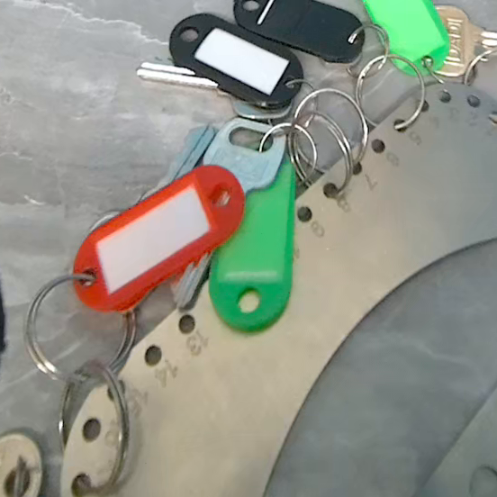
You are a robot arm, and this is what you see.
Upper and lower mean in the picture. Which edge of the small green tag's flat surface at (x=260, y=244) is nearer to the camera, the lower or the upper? lower
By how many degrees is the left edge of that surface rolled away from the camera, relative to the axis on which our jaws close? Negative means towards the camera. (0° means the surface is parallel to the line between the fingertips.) 1
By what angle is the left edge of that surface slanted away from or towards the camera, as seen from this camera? 3 degrees away
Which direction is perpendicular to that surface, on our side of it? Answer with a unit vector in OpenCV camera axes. (-0.07, -0.41, -0.91)
